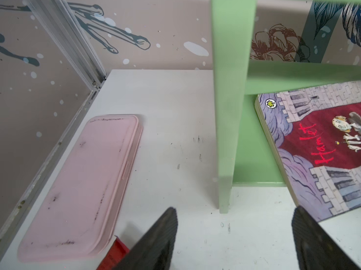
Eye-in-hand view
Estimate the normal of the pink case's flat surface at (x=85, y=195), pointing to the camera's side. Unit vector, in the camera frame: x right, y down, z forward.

[-0.16, -0.56, -0.81]

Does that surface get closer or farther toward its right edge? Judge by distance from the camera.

closer

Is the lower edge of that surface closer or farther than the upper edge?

closer

